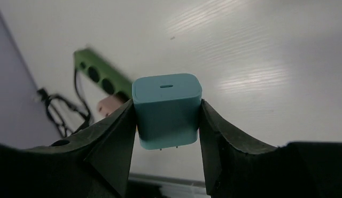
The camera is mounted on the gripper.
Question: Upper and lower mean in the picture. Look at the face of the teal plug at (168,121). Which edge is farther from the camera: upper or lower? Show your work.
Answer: Normal (right, down, forward): [0.12, 0.58, -0.81]
Result: lower

